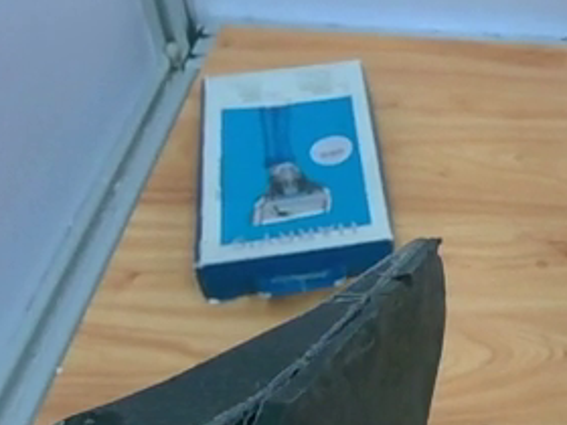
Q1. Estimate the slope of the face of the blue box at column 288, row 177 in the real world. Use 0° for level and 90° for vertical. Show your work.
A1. Normal (right, down, forward): (-0.14, -0.69, -0.71)
Up: (-0.14, -0.70, -0.70)
Result: 0 degrees

